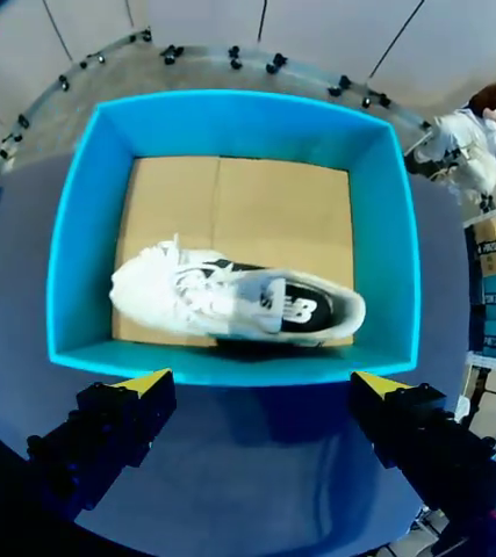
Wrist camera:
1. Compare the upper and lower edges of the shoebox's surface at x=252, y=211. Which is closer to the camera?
Lower
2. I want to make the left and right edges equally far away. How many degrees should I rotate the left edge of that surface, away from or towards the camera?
Turn it 6 degrees away from the camera
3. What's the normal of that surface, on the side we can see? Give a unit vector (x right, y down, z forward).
[0.07, -0.09, -0.99]
